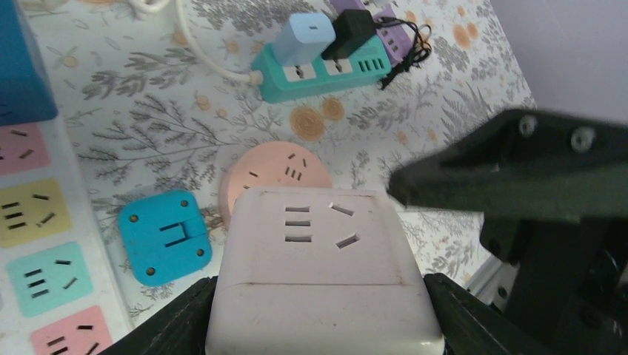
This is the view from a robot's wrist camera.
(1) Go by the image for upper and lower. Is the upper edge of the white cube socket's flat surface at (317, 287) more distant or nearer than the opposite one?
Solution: More distant.
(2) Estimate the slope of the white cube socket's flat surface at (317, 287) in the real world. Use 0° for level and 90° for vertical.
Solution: 45 degrees.
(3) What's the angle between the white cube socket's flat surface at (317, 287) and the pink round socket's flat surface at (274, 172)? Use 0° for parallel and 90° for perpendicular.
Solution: 45 degrees.
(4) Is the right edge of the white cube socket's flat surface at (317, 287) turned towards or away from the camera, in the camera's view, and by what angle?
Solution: Away from the camera by 6 degrees.
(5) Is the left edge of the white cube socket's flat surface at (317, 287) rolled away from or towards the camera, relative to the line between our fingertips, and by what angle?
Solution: Towards the camera by 6 degrees.
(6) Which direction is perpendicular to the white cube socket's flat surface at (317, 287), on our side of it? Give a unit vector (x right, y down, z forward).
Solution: [0.09, -0.80, -0.59]
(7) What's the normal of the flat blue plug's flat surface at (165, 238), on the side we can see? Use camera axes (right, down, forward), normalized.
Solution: [0.51, -0.19, -0.84]
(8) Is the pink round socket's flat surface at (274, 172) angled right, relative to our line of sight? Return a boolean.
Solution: True
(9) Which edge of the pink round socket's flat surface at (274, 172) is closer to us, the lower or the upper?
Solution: The lower edge.
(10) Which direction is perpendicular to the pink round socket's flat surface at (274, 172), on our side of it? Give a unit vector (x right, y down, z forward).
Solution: [0.49, -0.21, -0.85]
